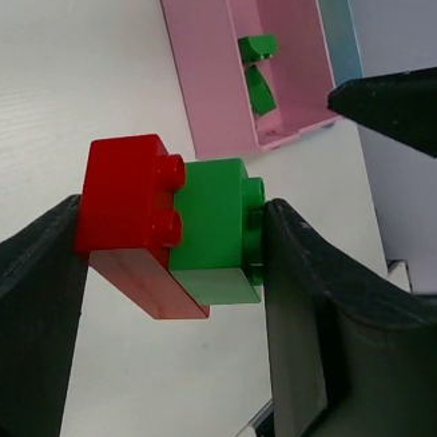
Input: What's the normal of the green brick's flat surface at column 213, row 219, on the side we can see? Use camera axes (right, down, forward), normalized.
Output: [-0.15, -0.36, -0.92]
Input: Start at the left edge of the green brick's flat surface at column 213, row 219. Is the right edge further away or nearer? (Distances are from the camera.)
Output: Nearer.
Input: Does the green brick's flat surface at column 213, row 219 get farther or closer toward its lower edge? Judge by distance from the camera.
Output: Closer.
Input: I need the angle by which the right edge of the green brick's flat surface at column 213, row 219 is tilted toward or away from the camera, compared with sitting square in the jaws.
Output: 12° toward the camera.
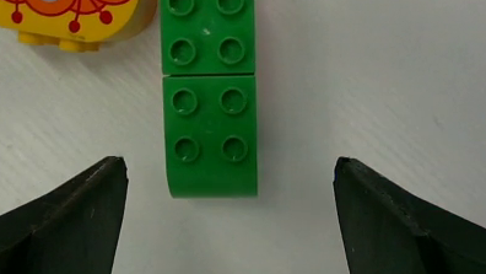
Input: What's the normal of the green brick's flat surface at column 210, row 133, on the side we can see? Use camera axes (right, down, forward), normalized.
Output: [0.00, 0.23, -0.97]
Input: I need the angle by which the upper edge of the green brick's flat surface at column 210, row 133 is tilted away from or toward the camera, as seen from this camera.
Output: 13° toward the camera.
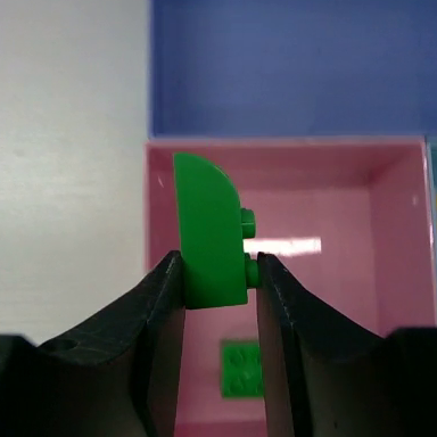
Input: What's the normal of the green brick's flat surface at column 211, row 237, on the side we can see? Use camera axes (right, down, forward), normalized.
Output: [0.06, 0.02, -1.00]
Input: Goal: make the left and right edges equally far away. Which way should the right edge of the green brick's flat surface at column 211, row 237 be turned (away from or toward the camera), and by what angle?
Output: Turn it 2° toward the camera.
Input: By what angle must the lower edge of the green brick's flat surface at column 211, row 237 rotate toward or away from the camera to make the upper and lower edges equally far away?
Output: Turn it 4° toward the camera.
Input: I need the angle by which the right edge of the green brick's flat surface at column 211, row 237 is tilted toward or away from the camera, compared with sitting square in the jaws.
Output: 5° away from the camera.
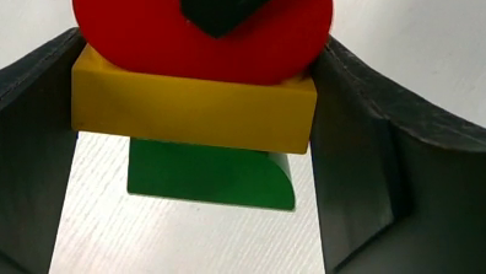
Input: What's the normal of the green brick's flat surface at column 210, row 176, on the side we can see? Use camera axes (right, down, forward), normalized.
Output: [0.01, 0.30, -0.95]
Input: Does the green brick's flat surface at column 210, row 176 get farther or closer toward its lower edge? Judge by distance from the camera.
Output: Farther.
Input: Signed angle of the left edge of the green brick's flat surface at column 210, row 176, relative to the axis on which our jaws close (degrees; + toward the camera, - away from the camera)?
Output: -3
